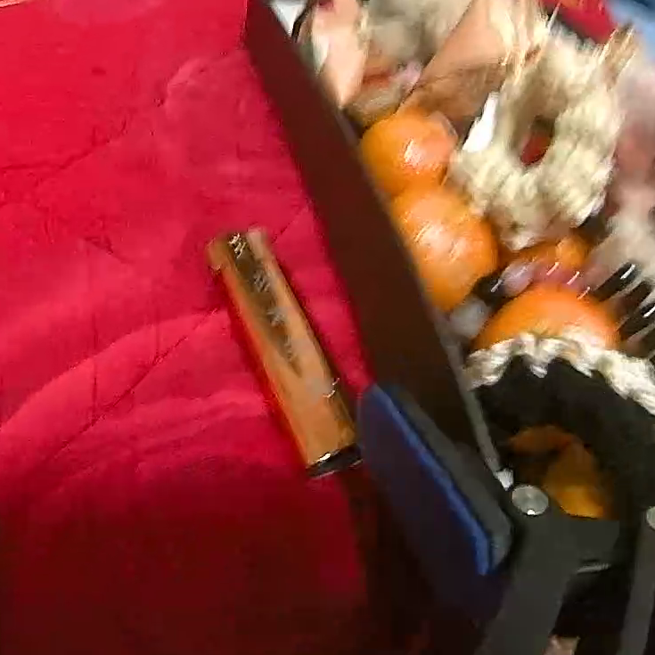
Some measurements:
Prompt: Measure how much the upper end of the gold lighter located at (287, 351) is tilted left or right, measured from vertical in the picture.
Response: 25° left.

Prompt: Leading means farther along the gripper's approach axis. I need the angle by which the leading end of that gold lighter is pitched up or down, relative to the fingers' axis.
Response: 29° up.

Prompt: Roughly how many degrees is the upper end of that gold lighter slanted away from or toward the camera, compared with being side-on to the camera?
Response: 28° away.

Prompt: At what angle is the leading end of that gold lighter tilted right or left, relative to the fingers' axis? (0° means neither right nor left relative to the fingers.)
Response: 14° left.

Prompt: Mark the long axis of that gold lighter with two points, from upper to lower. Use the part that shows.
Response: (230, 231) and (340, 471)

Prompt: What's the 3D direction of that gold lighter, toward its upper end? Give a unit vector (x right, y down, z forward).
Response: x=-0.43, y=-0.78, z=0.45

